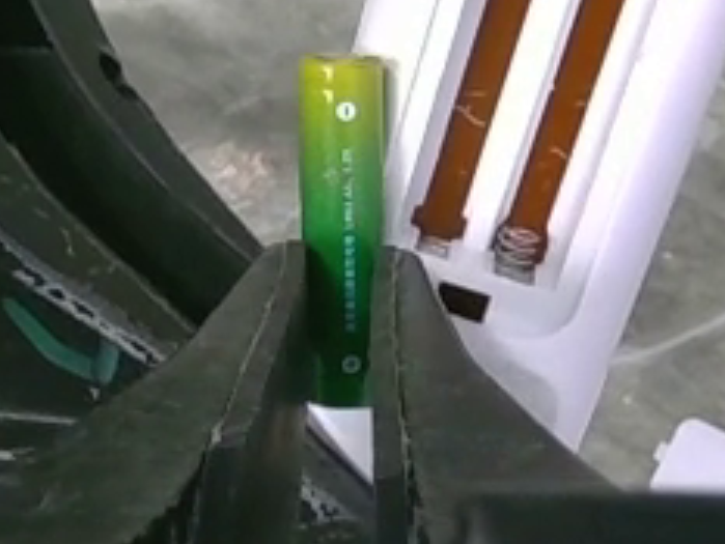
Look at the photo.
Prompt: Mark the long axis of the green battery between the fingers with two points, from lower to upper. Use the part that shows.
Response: (336, 405) and (351, 56)

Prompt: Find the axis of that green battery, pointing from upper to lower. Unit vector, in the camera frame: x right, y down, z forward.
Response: (-0.04, 0.95, 0.32)

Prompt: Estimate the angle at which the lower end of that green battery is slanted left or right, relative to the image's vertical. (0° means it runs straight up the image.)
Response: 2° left

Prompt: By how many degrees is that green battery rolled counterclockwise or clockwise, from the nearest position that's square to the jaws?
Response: 4° clockwise

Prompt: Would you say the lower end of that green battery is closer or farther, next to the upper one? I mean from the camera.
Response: farther

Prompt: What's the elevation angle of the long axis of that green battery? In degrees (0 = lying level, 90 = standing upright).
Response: 8°

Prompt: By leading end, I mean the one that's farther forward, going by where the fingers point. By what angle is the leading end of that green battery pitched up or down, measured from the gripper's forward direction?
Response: 51° up

